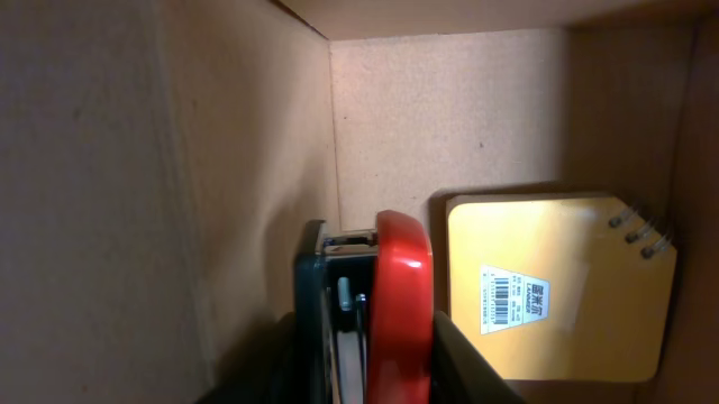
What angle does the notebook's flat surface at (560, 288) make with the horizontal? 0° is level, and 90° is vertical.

2 degrees.

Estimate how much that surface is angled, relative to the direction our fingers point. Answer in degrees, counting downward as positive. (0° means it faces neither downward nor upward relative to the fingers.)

-10

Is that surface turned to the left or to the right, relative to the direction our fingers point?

Left.

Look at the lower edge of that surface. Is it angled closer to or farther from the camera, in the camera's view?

Farther.

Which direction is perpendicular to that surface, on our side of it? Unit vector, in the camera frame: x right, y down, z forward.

[-0.15, 0.28, -0.95]

